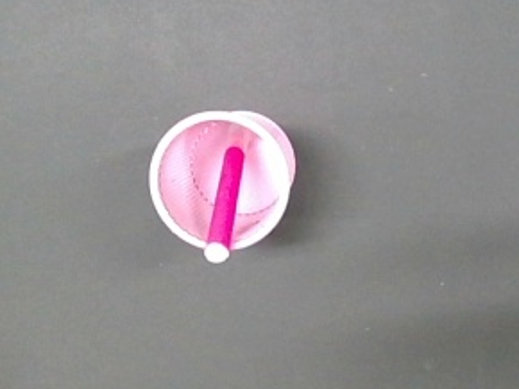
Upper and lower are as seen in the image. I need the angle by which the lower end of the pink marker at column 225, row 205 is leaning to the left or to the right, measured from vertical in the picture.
10° left
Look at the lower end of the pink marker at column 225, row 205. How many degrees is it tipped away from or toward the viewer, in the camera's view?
45° toward
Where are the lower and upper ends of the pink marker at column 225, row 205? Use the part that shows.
column 216, row 263 and column 235, row 147
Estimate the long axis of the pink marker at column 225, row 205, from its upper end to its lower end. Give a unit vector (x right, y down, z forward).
x=-0.09, y=0.69, z=-0.72
